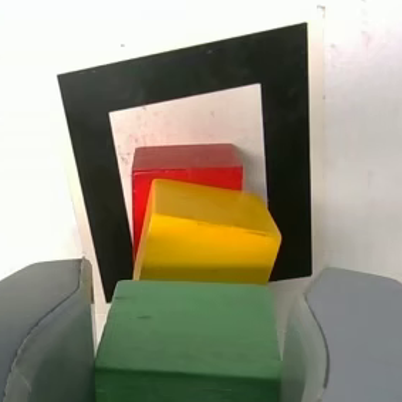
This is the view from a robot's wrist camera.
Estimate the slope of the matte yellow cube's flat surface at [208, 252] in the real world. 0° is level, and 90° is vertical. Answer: 4 degrees
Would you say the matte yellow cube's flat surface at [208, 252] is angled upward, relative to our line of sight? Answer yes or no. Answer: no
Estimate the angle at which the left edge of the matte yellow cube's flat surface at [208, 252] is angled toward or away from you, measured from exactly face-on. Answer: 4 degrees toward
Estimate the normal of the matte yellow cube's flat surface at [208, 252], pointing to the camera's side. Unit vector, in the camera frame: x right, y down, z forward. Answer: (0.06, 0.25, -0.97)
